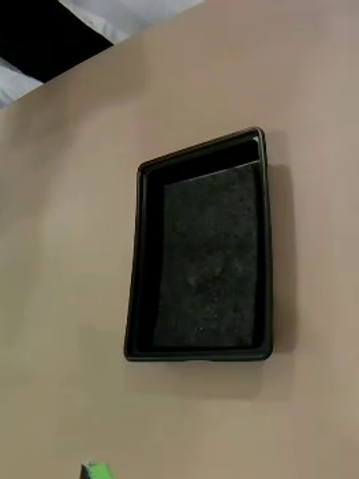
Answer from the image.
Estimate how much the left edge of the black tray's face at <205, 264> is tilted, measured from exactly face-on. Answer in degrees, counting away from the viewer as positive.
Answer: 30
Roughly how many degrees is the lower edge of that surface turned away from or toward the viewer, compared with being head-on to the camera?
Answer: 23° toward the viewer
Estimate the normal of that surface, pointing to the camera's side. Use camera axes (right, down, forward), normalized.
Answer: (-0.52, -0.37, -0.77)
